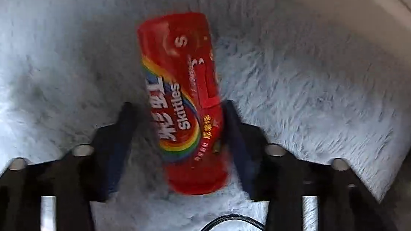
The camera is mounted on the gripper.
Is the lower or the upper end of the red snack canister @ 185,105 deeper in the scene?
Lower.
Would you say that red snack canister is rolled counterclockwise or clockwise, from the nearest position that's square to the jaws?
Counterclockwise.
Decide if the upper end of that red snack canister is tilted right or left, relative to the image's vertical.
Left.
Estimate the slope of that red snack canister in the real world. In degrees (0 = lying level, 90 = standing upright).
6 degrees.
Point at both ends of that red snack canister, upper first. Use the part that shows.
170,14 and 200,194
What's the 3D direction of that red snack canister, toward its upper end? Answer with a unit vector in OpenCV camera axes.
(-0.13, -0.91, -0.39)
